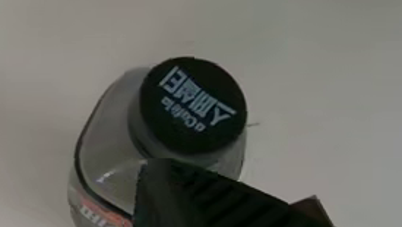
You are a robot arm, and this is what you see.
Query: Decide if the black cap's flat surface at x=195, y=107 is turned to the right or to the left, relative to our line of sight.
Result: Right.
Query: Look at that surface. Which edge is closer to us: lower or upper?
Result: Lower.
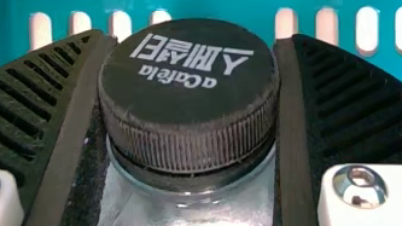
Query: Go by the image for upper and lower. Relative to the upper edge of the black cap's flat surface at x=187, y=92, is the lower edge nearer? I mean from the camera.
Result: Yes.
